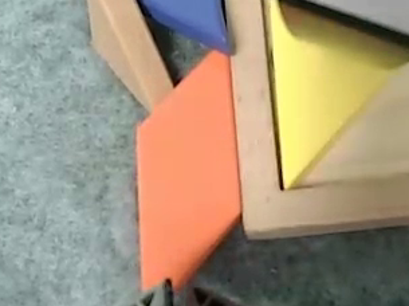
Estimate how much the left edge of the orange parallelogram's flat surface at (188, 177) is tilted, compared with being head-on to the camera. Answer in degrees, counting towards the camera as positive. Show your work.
Normal (right, down, forward): x=-0.14, y=-0.26, z=-0.95
Result: -10
